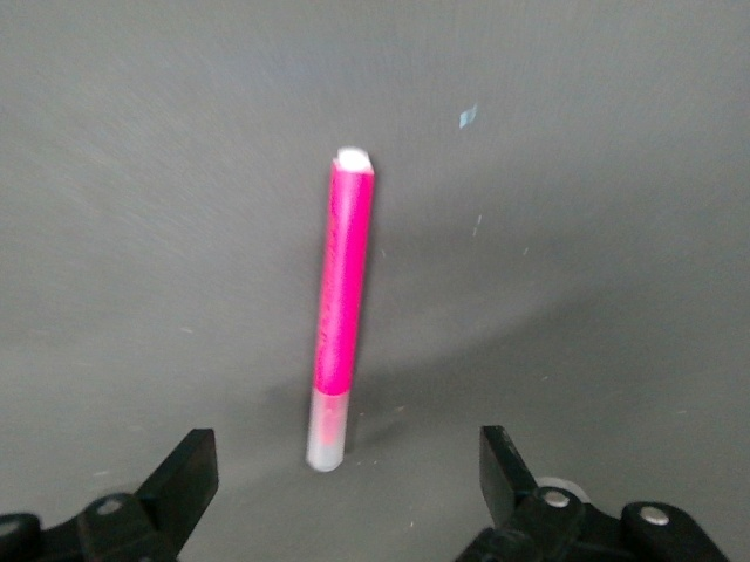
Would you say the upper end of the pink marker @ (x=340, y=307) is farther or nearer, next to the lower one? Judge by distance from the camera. Nearer
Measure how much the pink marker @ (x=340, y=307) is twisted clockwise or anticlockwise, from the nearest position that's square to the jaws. Clockwise by 7 deg
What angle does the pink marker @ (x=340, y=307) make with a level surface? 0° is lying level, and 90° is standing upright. 3 deg
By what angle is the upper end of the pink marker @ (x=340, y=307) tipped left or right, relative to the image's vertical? Right by 5 deg
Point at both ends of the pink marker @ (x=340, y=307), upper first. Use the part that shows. (x=355, y=148) and (x=325, y=471)
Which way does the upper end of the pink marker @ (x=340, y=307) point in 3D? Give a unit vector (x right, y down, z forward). [0.11, -0.97, -0.22]
